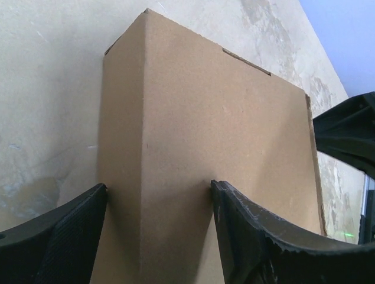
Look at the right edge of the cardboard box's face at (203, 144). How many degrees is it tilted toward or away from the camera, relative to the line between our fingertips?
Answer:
Away from the camera by 35°.
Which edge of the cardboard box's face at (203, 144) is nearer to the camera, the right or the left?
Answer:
The left edge.
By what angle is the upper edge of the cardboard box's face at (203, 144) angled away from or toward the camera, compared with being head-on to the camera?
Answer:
Away from the camera by 12°.
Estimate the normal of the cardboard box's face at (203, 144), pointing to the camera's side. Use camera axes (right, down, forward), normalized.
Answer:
x=0.62, y=-0.17, z=-0.77
